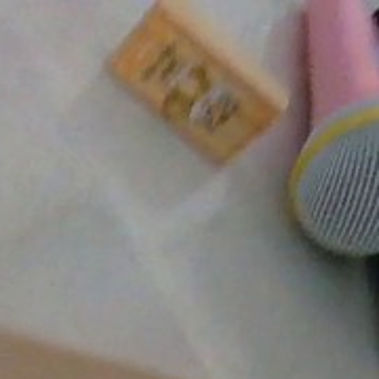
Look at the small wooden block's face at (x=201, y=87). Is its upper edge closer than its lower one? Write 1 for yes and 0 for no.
1
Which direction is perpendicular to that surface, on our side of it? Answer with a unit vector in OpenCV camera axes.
x=-0.16, y=0.50, z=-0.85
